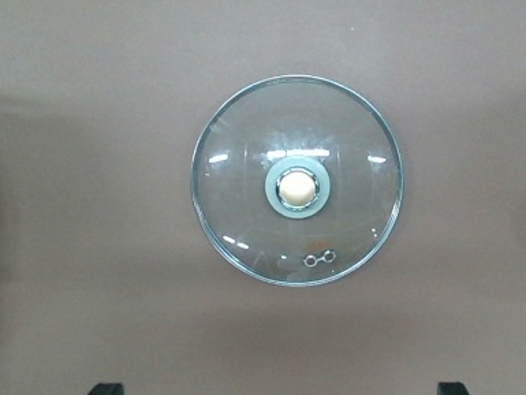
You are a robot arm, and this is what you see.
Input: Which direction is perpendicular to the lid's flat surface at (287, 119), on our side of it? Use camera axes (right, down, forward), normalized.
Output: [-0.08, 0.11, -0.99]
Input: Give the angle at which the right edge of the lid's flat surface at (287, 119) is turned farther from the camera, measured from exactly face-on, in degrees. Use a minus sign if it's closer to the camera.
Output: -2
